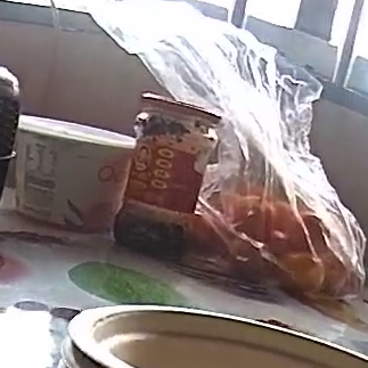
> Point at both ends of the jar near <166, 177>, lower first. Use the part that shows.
<147, 254> and <183, 101>
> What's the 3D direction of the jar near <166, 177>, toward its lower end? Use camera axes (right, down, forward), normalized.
(-0.25, 0.96, 0.12)
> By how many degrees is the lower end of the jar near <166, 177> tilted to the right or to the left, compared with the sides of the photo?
To the left by 13 degrees.
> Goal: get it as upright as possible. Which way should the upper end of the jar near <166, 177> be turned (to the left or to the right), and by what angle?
0 degrees.
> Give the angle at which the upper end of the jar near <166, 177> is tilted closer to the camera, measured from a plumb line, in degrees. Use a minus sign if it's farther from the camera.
0
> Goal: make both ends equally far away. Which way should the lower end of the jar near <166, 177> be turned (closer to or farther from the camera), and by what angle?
Turn it closer to the camera by 7 degrees.
